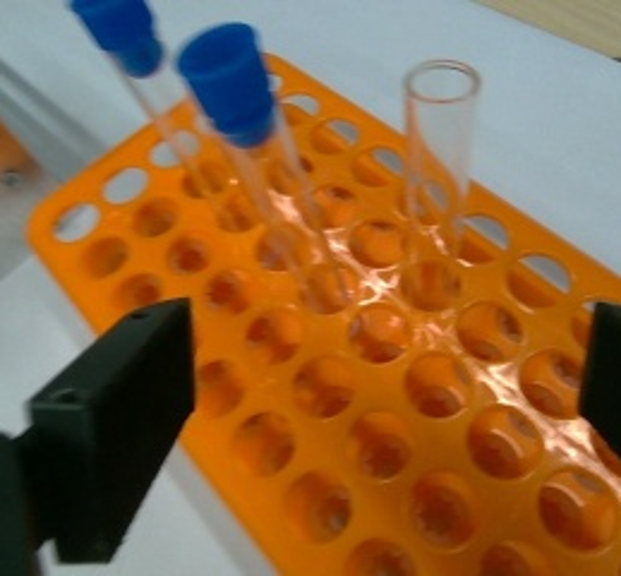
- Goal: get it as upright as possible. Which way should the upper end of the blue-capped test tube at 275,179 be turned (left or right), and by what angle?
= Turn it right by 3 deg
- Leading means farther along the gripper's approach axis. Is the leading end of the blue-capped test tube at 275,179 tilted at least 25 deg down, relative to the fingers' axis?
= Yes
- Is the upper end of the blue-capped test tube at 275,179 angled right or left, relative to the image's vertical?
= Left
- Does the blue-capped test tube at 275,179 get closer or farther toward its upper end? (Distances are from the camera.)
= Closer
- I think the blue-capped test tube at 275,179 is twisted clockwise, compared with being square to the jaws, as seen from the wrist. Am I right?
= No
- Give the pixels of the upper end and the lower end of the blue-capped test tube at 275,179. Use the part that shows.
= 205,31 and 336,311
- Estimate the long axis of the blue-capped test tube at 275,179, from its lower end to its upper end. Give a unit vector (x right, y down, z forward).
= (-0.23, -0.44, -0.87)
